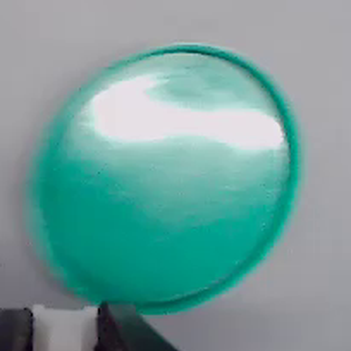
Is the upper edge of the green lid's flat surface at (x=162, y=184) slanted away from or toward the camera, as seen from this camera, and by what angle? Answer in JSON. {"direction": "toward", "degrees": 10}
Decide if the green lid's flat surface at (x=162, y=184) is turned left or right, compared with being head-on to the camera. Right
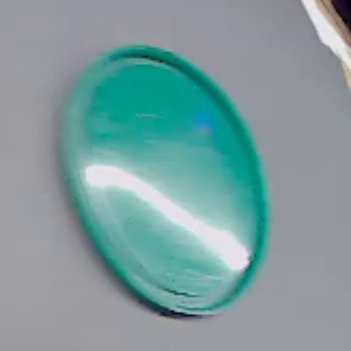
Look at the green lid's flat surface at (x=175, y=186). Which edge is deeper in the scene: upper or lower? The upper edge
